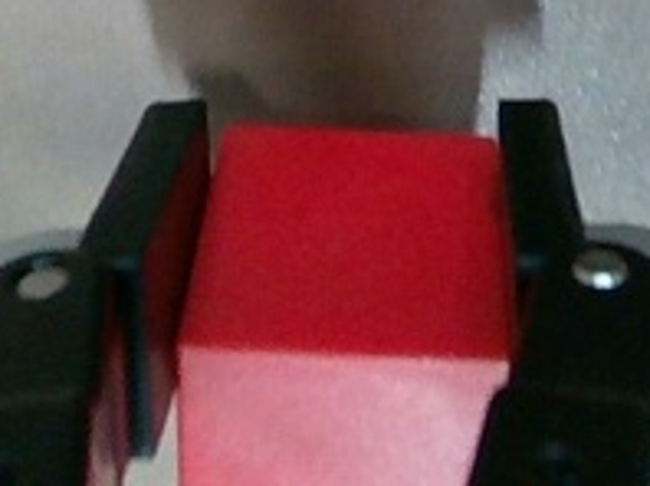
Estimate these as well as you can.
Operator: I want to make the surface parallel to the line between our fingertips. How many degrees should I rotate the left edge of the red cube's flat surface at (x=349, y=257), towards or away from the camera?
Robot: Turn it away from the camera by 1°.
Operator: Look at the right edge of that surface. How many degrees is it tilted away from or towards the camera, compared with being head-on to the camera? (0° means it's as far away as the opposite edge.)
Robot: Towards the camera by 2°.
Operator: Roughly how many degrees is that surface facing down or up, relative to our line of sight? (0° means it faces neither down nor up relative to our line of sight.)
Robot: Up by 43°.
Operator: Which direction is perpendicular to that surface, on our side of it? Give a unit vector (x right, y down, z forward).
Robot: x=-0.04, y=-0.69, z=-0.72
